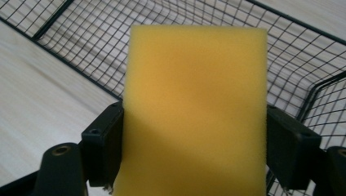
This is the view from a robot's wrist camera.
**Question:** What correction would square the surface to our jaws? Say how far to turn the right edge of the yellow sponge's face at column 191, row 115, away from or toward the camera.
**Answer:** Turn it 3° away from the camera

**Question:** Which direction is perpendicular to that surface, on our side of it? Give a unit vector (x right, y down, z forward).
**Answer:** [-0.05, -0.06, -1.00]

